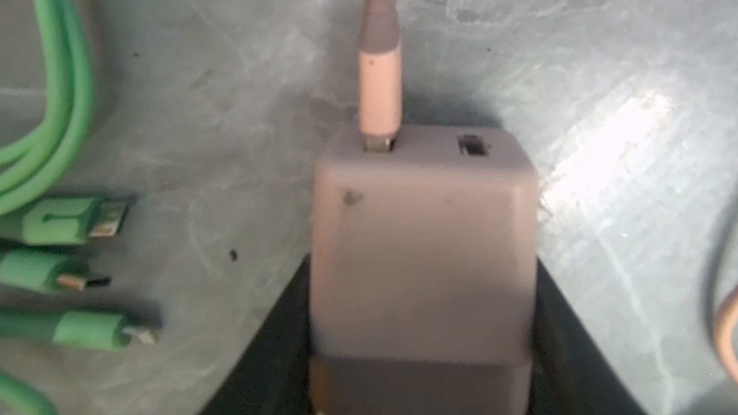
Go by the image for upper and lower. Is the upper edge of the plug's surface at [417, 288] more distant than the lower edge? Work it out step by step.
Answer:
Normal (right, down, forward): [-0.14, 0.39, -0.91]
Result: Nope.
